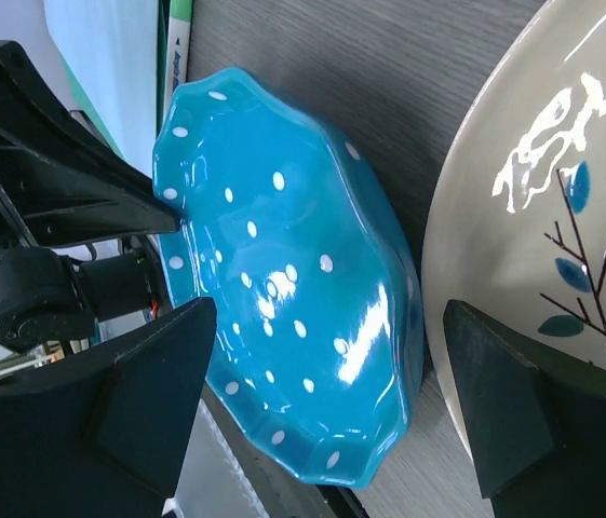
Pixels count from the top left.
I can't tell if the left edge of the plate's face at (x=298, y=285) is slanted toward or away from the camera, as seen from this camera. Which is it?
Away
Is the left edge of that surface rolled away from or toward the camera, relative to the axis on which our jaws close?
Away
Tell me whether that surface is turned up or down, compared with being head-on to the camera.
Down
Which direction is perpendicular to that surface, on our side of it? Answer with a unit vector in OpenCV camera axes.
x=-0.75, y=0.28, z=-0.60
